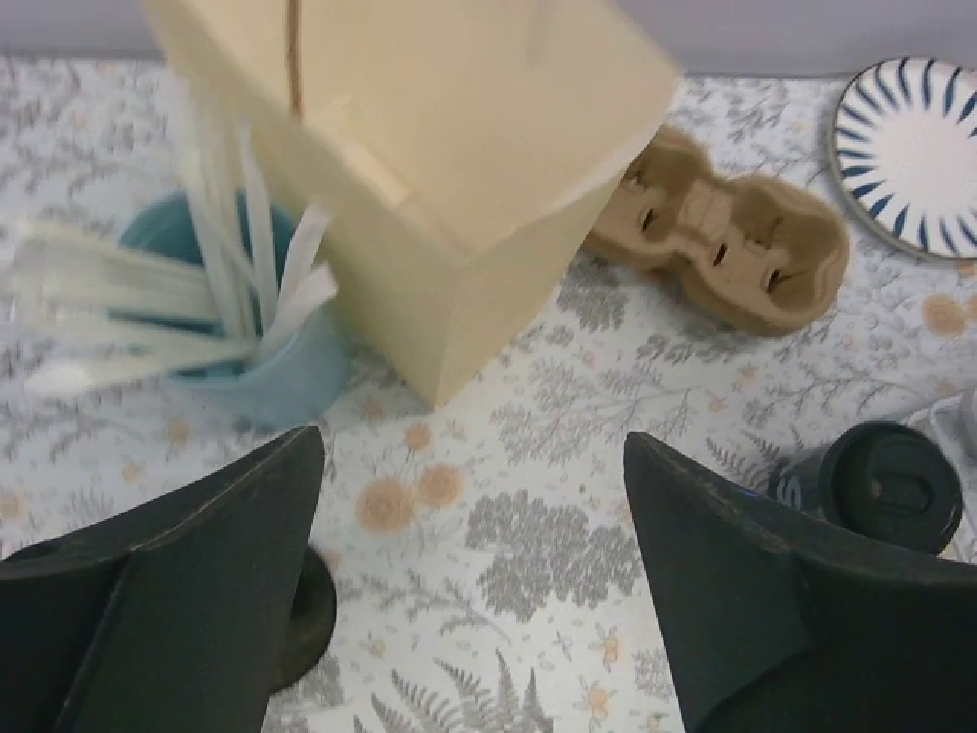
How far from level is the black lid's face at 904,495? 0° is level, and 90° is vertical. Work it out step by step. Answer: Normal (right, down, forward): [0.09, -0.22, -0.97]
Up: [0.12, -0.23, -0.97]
Result: 2 deg
